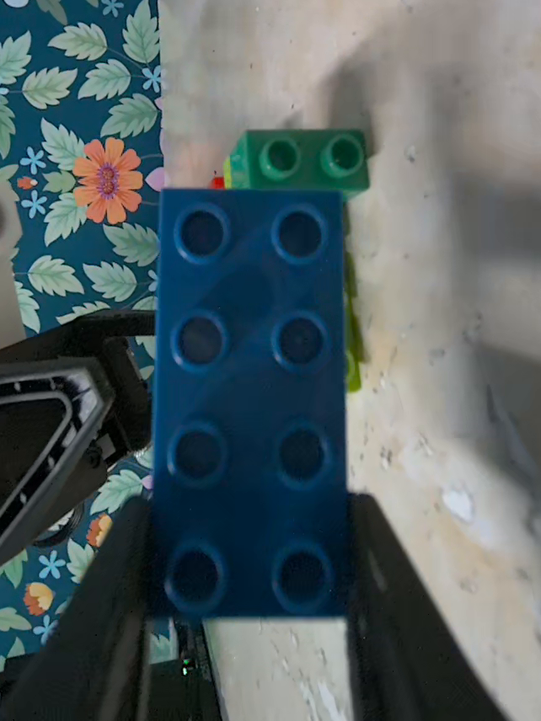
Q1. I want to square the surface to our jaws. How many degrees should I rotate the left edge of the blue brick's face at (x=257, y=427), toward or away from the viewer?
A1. 0 degrees.

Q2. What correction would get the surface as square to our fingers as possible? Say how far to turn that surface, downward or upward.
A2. Turn it 41 degrees down.

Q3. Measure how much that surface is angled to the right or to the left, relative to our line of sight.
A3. 2 degrees right.

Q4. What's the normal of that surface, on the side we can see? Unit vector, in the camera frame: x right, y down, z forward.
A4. x=0.06, y=0.00, z=-1.00

